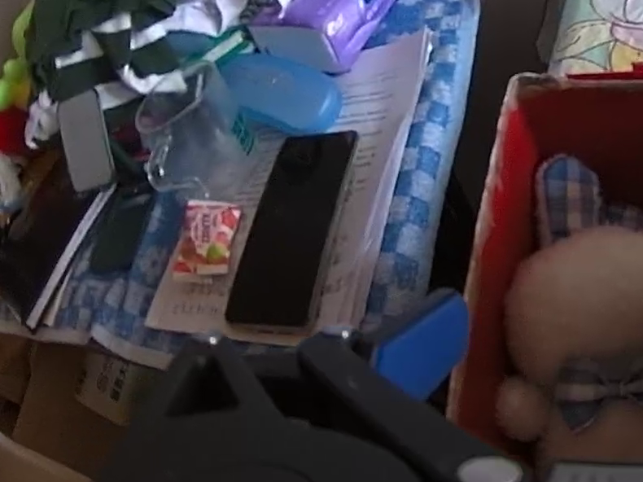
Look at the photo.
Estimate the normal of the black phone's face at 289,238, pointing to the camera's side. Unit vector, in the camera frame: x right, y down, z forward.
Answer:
(-0.43, -0.54, -0.72)
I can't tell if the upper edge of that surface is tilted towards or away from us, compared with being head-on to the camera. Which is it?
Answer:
away
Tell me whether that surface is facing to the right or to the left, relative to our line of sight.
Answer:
left
